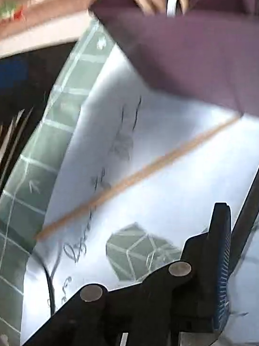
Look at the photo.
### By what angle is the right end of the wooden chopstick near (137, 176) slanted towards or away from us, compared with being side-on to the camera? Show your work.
Ends: right (242, 116); left (35, 238)
Axis, left to right (right, down, forward): x=0.80, y=-0.47, z=-0.38
Result: 25 degrees towards us

